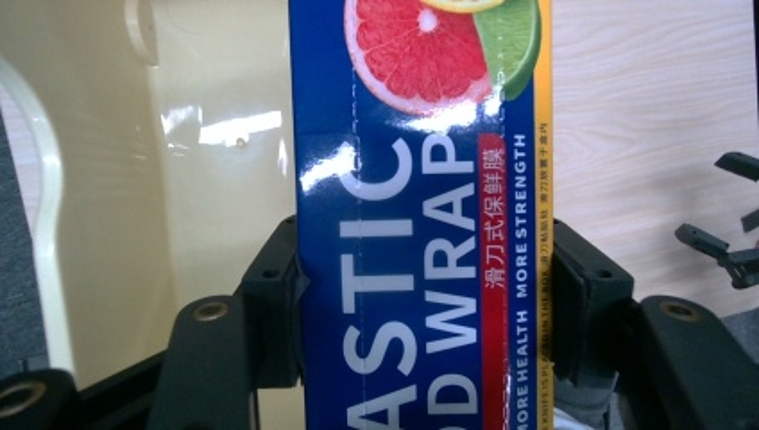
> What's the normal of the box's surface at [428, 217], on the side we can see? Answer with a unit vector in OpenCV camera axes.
(0.02, 0.03, -1.00)
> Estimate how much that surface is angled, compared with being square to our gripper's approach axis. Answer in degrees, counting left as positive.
-1
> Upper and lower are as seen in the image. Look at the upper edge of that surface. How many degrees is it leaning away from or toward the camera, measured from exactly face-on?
2° toward
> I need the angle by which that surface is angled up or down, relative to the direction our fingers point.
16° up
